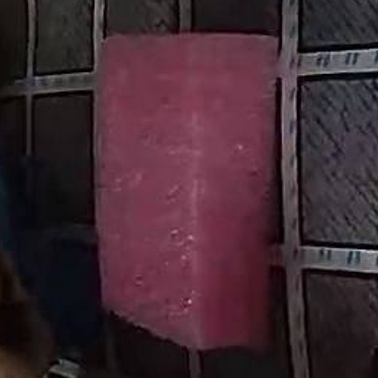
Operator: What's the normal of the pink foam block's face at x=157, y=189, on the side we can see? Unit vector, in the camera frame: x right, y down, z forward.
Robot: [-0.77, 0.09, -0.63]
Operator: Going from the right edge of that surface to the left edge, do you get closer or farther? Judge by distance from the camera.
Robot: farther
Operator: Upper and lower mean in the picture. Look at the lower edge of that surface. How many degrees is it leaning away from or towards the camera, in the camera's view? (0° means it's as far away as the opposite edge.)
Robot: 8 degrees away
